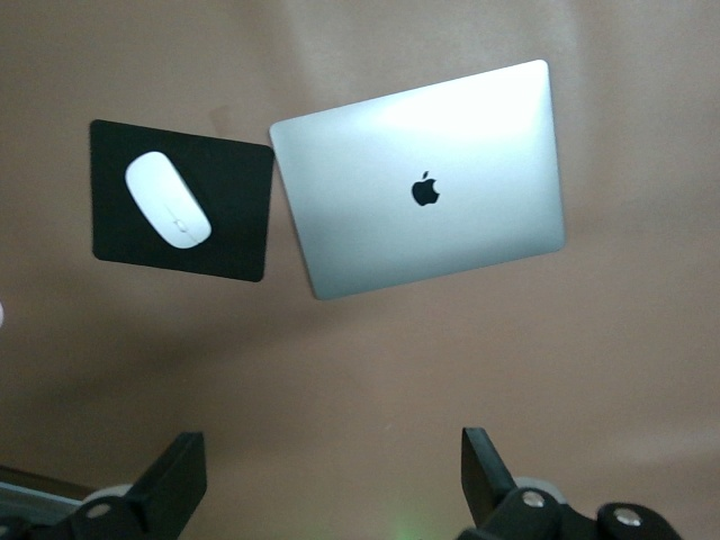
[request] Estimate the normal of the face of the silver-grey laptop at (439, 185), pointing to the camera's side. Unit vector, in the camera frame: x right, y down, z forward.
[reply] x=-0.01, y=0.28, z=-0.96
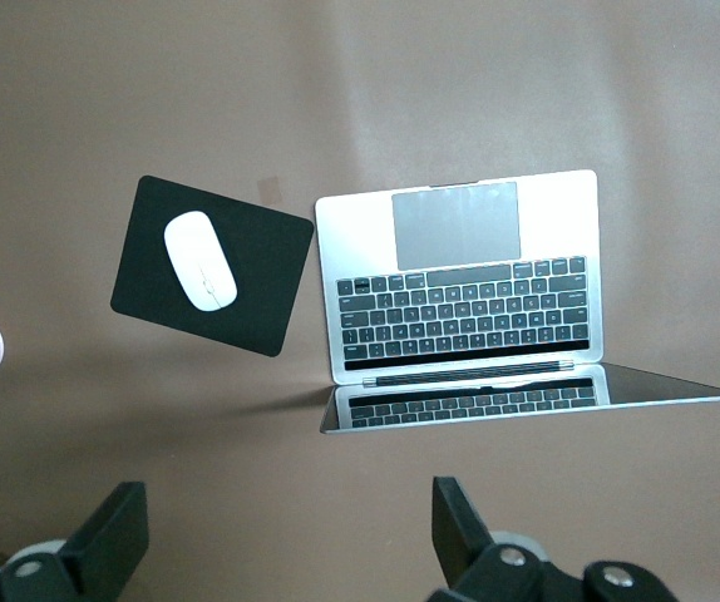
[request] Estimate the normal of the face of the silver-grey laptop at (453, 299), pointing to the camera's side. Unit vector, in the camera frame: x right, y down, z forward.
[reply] x=0.03, y=0.09, z=-1.00
